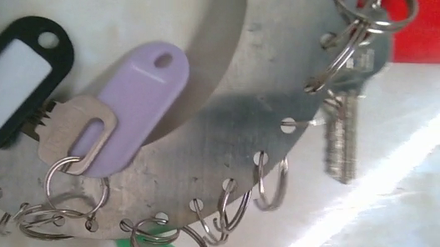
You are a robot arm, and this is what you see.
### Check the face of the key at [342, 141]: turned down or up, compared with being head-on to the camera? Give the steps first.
Normal (right, down, forward): x=0.07, y=0.11, z=-0.99
Result: down

